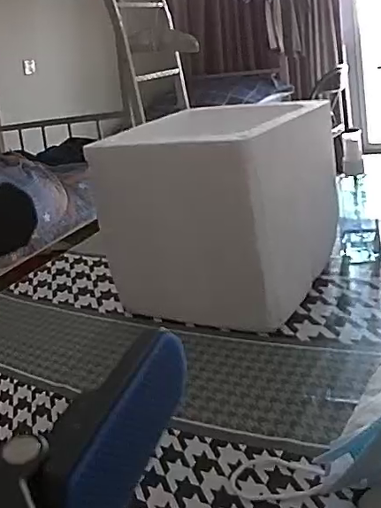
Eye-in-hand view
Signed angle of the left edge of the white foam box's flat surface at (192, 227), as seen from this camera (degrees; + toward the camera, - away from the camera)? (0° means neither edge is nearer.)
-35
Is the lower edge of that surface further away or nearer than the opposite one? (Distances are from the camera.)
further away
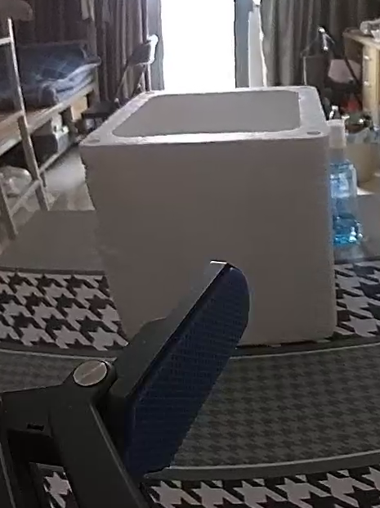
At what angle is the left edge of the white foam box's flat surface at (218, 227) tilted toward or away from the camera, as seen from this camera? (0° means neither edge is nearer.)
away by 7 degrees
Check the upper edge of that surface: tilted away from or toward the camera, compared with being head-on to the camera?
toward
